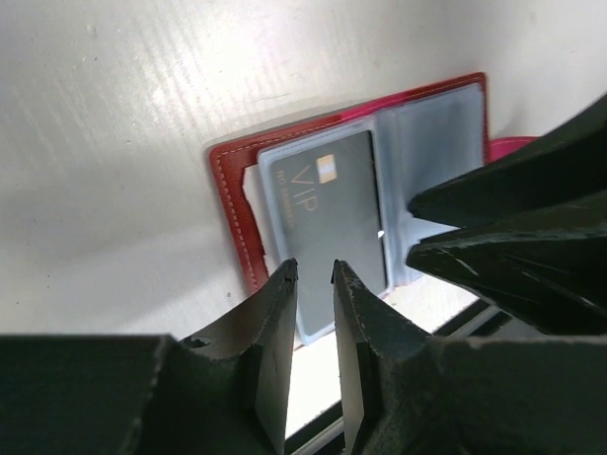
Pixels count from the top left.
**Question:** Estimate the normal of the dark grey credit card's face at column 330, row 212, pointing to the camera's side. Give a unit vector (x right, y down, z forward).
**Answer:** [0.40, 0.25, -0.88]

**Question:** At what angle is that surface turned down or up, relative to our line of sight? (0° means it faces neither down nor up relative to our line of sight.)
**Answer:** down by 14°

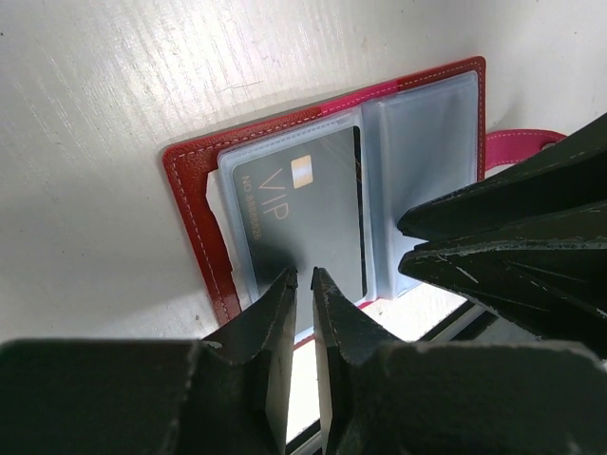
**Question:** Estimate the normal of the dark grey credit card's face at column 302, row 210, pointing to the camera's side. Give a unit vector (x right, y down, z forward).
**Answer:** [0.53, 0.32, -0.78]

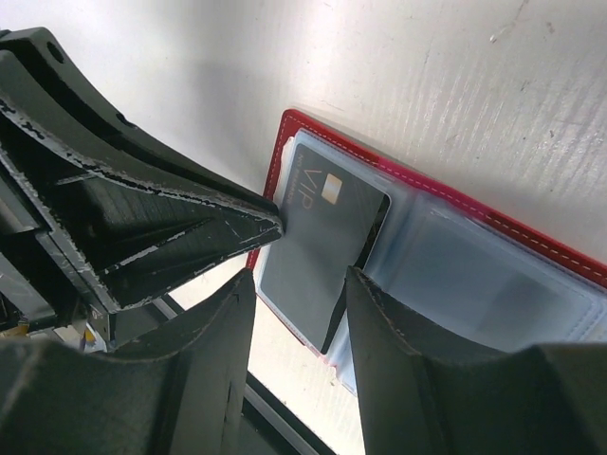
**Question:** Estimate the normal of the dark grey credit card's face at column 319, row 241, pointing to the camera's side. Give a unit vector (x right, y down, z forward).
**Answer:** [-0.67, 0.20, -0.72]

